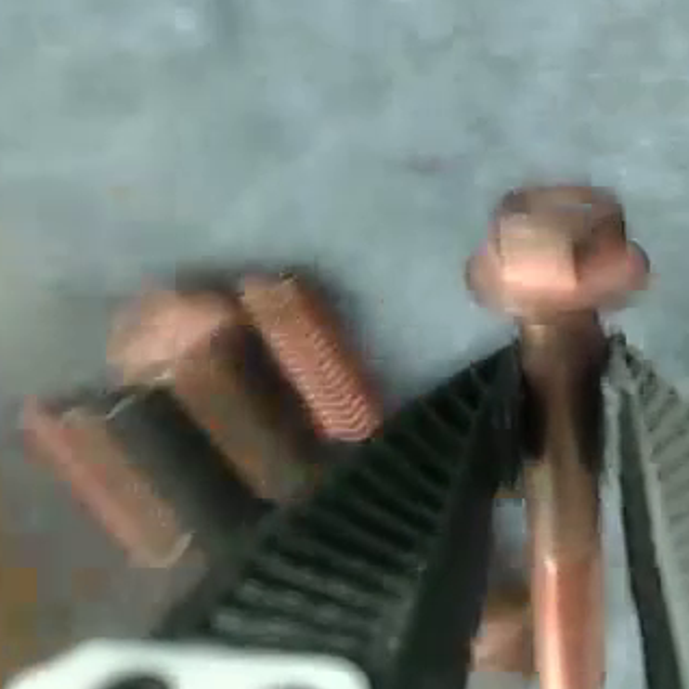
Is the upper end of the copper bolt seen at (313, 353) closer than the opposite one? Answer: Yes
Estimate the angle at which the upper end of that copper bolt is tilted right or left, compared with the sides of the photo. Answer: Left by 31°
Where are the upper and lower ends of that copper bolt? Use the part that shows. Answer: (261, 267) and (365, 439)
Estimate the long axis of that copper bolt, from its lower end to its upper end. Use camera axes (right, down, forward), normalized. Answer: (-0.50, -0.84, -0.23)
